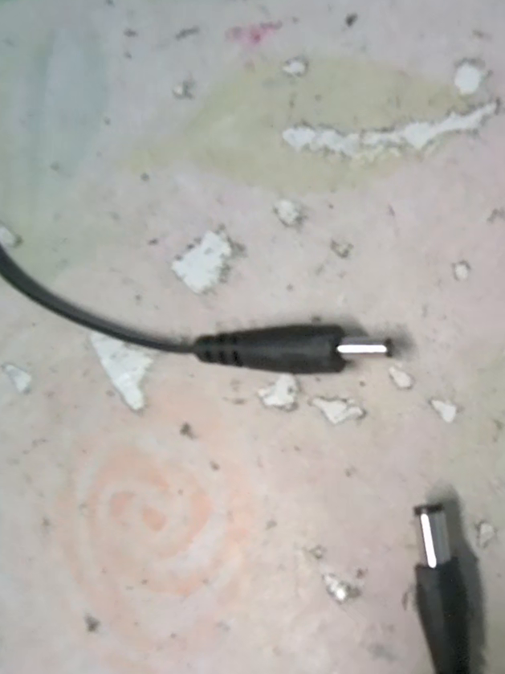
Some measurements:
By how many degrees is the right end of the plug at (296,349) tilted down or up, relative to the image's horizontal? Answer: Up by 1 deg.
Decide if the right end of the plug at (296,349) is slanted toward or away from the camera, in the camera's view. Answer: Toward.
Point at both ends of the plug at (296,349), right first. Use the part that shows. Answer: (390,348) and (193,350)
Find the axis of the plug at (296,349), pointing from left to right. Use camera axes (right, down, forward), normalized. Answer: x=0.89, y=-0.04, z=-0.45
